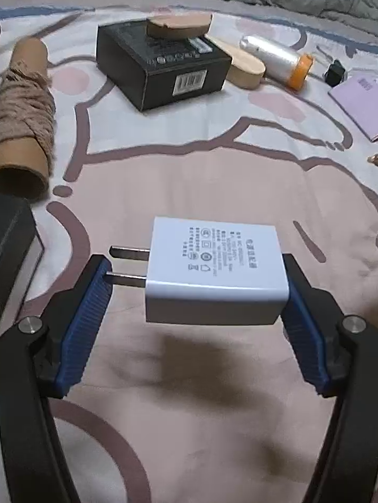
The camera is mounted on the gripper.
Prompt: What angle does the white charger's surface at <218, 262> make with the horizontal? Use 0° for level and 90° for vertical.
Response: 9°

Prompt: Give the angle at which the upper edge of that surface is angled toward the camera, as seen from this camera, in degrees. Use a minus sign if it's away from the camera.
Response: -36

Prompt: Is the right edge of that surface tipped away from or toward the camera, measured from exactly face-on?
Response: away

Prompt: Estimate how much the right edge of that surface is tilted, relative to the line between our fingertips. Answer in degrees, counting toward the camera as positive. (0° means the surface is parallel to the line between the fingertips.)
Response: -4

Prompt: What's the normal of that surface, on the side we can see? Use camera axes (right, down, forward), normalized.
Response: (0.08, -0.61, -0.79)

